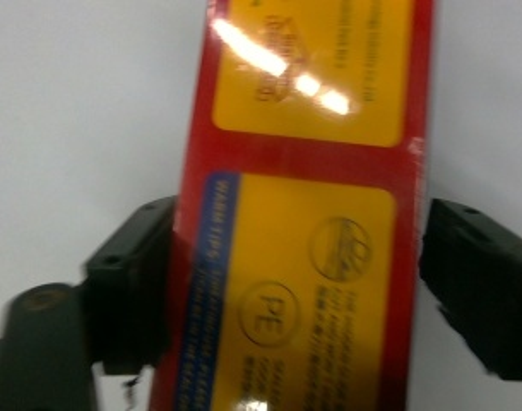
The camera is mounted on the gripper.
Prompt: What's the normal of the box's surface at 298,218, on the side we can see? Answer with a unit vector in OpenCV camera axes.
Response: [-0.11, -0.08, -0.99]

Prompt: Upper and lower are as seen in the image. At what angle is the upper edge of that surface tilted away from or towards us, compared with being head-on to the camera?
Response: Away from us by 3 degrees.

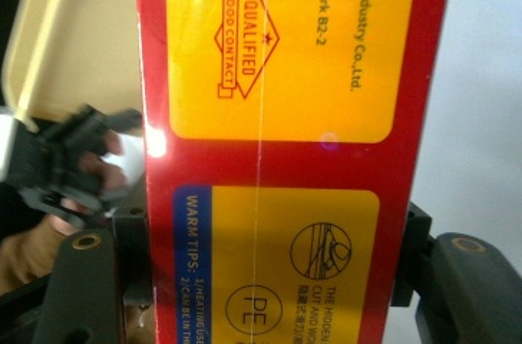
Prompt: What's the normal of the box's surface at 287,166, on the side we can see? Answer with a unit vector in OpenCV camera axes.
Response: [0.07, 0.27, -0.96]

